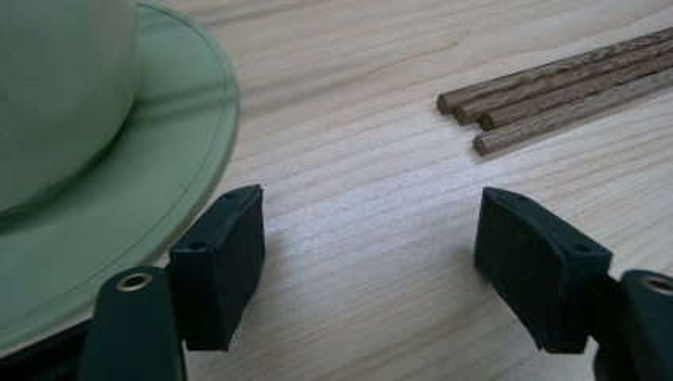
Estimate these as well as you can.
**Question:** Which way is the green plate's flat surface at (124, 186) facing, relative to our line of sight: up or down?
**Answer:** up

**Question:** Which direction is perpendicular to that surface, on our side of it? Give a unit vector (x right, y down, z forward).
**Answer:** [0.01, -0.50, -0.87]

